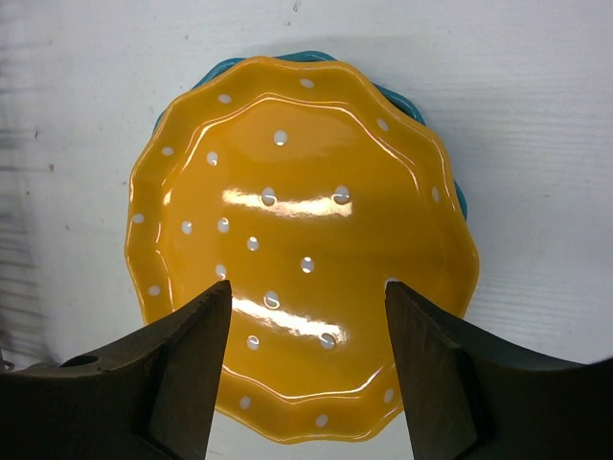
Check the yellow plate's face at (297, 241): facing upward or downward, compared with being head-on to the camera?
down
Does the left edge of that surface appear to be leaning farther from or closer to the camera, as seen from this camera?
farther
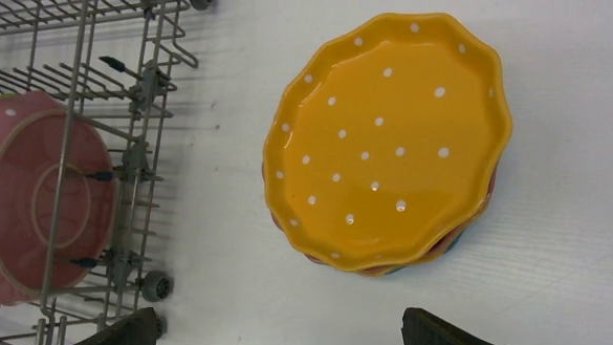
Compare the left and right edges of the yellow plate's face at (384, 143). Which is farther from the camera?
left
